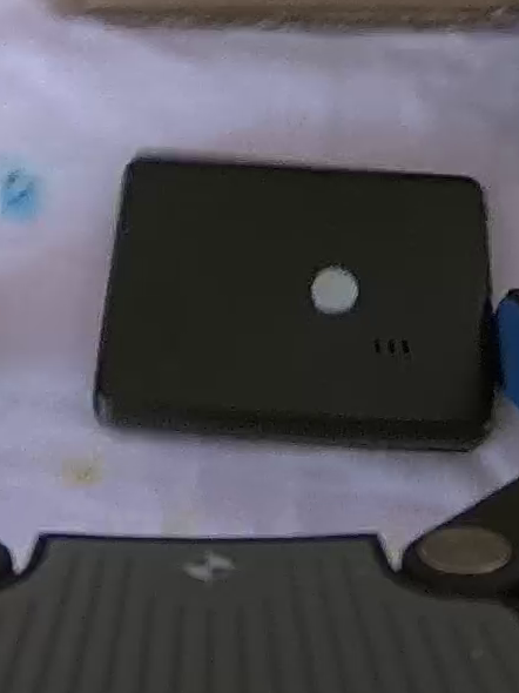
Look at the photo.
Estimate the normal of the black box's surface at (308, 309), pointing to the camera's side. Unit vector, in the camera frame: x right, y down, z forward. (0.03, -0.26, -0.96)
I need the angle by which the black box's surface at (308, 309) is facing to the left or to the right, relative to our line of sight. 5 deg right
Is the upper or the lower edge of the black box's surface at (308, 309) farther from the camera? Upper
